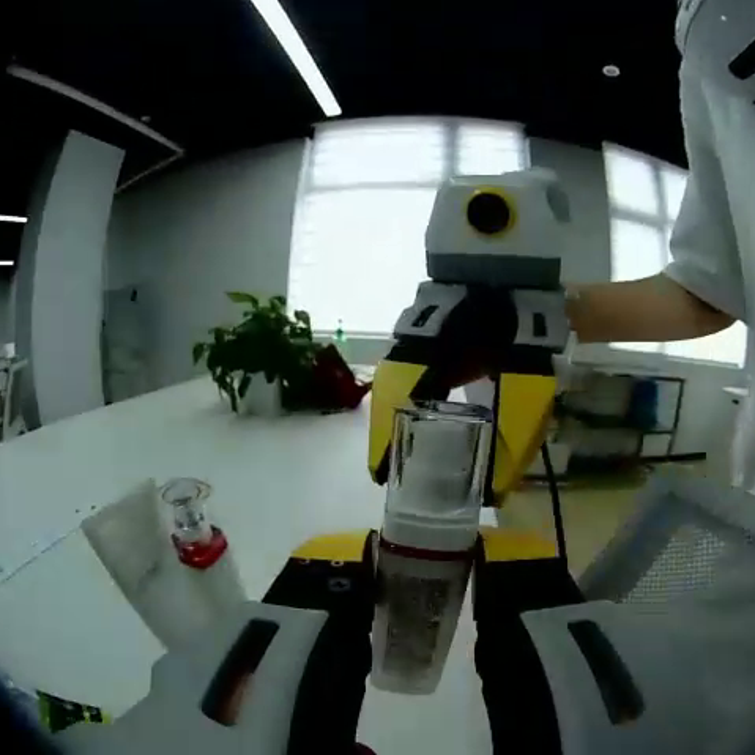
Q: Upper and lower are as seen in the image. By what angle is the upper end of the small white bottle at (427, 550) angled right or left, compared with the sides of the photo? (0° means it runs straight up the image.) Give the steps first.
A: Ends: upper (447, 402); lower (403, 692)
Result: Right by 9 deg.
